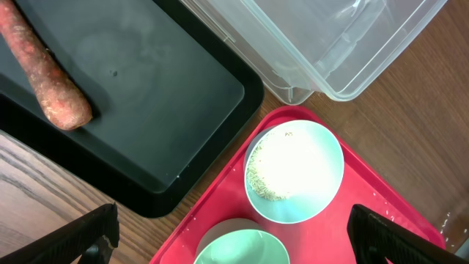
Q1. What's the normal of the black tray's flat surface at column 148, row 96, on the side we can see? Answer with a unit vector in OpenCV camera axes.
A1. (0.22, 0.18, -0.96)

